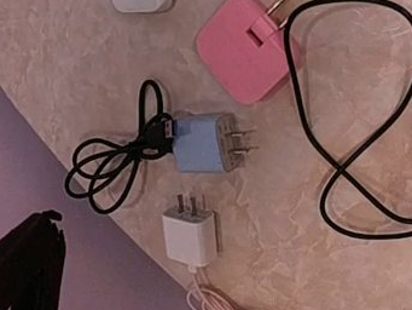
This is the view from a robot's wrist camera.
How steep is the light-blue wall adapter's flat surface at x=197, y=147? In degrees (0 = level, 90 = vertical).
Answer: 3 degrees.
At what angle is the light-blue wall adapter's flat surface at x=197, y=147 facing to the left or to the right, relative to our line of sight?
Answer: To the left by 33 degrees.
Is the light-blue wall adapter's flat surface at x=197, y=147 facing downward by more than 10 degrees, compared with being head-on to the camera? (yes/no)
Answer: Yes.
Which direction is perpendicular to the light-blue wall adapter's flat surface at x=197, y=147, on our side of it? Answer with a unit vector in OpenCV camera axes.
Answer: (-0.50, 0.31, -0.81)
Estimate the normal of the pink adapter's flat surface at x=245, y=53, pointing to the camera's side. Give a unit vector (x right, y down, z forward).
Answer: (-0.53, 0.29, -0.80)
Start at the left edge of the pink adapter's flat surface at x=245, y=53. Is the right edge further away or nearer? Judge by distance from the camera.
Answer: Nearer.
